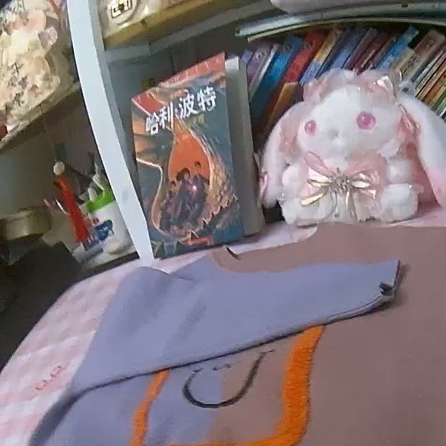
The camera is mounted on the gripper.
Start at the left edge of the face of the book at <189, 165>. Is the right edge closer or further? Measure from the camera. closer
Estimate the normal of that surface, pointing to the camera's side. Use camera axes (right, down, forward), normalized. x=-0.60, y=0.18, z=-0.78
